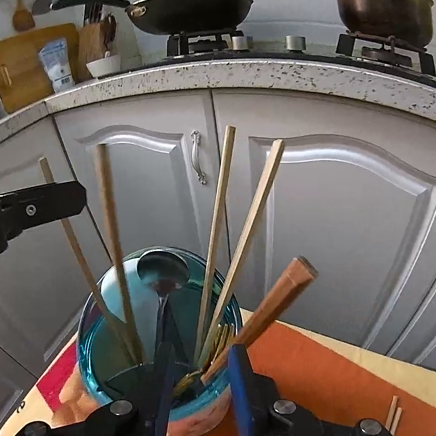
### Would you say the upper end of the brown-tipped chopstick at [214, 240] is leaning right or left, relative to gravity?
Right.

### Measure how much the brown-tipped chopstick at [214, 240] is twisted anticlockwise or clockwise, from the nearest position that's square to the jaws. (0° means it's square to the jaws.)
Clockwise by 7 degrees.

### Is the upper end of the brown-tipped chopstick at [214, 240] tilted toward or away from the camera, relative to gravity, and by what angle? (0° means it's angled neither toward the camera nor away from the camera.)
Away by 17 degrees.

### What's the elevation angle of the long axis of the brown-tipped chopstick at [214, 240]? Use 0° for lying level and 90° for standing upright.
66 degrees.

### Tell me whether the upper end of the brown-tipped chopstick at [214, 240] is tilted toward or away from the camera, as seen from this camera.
Toward.

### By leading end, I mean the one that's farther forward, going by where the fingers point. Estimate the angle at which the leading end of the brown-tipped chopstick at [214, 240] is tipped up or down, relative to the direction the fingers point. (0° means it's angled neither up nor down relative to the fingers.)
Down by 75 degrees.

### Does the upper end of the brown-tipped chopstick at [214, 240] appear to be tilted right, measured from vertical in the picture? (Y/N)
Y

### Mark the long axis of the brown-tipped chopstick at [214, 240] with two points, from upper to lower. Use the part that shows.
[231, 125] and [196, 355]

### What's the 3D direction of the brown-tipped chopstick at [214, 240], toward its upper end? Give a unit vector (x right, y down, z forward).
(0.14, -0.95, -0.28)

